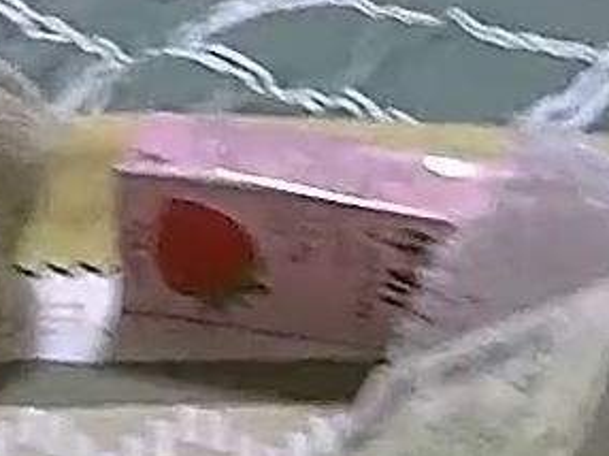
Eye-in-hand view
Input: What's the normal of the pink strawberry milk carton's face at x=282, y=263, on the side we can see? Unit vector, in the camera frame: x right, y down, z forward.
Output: [-0.16, 0.46, -0.87]
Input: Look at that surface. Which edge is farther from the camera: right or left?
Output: left
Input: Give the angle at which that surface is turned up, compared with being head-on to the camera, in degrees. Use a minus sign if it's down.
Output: -30
